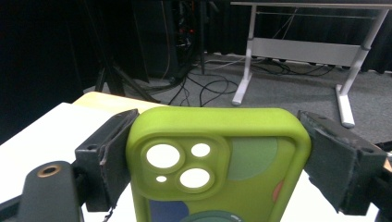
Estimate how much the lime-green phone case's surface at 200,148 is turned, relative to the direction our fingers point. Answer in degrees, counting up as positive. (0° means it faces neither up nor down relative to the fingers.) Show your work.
Normal (right, down, forward): x=0.07, y=0.43, z=-0.90
Fingers: x=-0.01, y=-0.31, z=0.95
Result: -7

